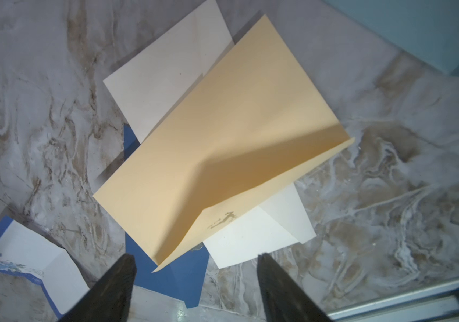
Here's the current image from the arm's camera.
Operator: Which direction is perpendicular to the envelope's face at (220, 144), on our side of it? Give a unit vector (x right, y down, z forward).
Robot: [-0.04, 0.28, -0.96]
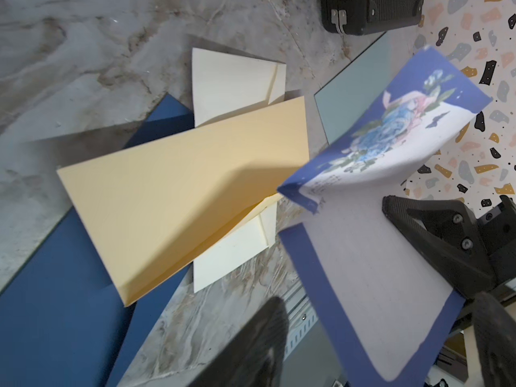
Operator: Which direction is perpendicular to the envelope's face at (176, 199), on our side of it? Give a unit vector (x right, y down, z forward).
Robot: [0.65, 0.25, -0.72]
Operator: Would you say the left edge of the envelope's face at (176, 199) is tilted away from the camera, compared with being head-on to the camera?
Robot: no
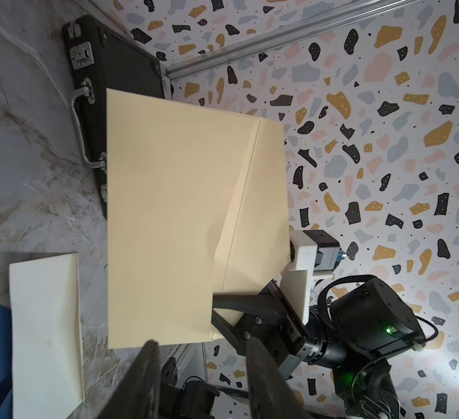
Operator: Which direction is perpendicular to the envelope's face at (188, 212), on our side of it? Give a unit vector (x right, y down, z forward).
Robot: [0.31, 0.30, -0.90]
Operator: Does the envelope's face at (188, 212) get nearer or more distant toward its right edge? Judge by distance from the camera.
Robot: more distant
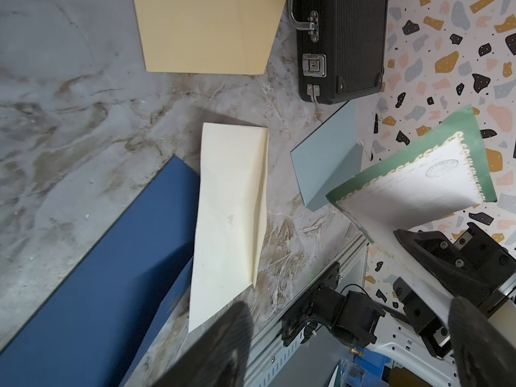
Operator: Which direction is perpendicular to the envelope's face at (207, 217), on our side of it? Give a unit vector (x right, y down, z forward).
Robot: [0.80, 0.22, -0.56]
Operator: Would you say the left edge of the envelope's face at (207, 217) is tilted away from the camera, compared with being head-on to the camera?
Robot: no
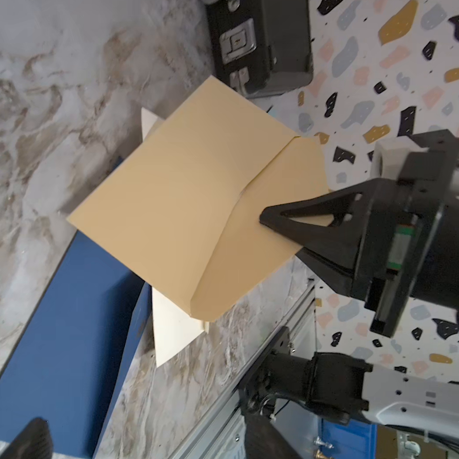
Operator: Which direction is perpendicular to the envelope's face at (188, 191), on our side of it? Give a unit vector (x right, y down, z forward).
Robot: [0.42, -0.38, -0.82]
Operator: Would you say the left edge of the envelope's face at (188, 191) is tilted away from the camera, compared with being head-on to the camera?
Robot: no
